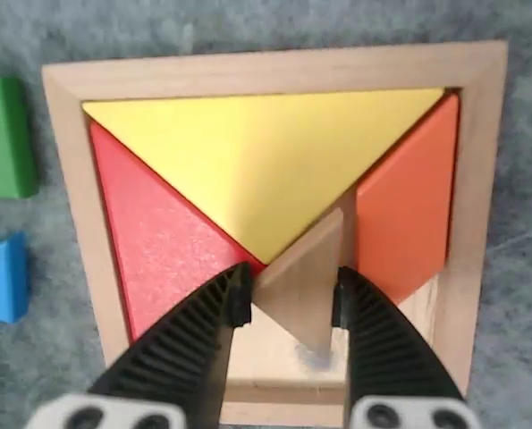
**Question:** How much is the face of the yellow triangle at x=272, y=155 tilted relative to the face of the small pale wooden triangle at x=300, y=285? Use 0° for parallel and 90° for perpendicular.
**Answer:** 8 degrees

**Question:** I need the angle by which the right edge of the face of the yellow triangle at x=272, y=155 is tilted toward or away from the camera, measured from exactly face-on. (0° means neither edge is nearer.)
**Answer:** toward the camera by 8 degrees

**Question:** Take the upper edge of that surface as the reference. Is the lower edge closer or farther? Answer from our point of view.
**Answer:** farther

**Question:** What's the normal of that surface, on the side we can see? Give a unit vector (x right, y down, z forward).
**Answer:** [-0.15, 0.38, -0.91]

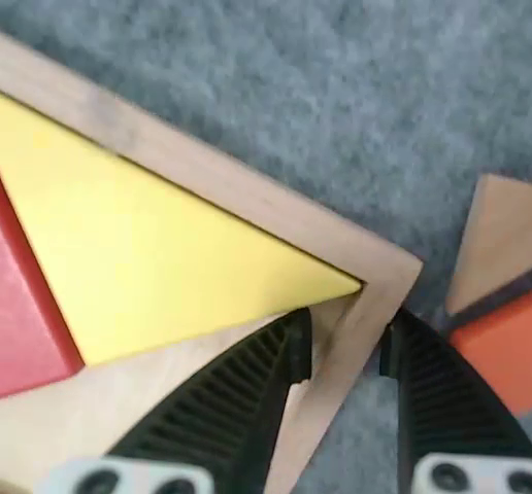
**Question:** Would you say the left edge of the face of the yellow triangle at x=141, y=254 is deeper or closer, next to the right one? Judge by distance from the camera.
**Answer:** deeper

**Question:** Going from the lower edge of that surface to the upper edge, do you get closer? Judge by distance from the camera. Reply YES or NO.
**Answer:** YES

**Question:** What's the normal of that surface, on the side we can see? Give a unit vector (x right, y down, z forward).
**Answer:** [-0.11, 0.29, -0.95]

